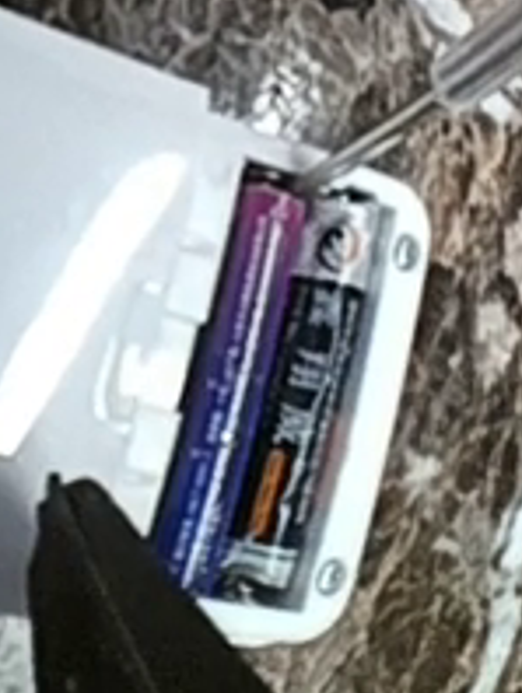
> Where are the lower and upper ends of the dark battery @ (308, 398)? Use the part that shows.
(253, 599) and (351, 195)
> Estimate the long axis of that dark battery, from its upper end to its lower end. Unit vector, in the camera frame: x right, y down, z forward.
(-0.21, 0.97, -0.12)
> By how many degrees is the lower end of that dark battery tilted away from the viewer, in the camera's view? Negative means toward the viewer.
-5
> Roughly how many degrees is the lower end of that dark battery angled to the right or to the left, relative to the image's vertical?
to the left by 14°
